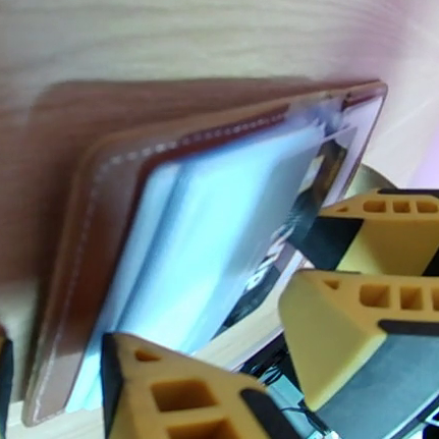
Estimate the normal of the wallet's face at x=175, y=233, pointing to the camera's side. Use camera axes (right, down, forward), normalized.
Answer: [0.69, 0.58, -0.44]
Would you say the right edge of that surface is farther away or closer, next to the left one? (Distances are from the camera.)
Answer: Farther away.
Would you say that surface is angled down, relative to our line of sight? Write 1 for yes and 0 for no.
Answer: 1
